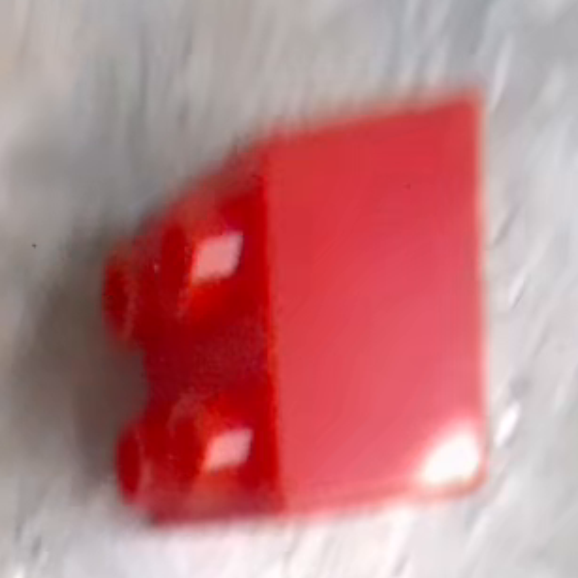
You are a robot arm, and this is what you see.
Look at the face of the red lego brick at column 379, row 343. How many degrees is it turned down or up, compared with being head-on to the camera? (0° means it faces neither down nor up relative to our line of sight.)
up by 7°
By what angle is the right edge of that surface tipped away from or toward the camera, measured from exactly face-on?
away by 27°
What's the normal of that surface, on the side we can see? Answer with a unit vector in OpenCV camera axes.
[0.40, -0.15, -0.90]
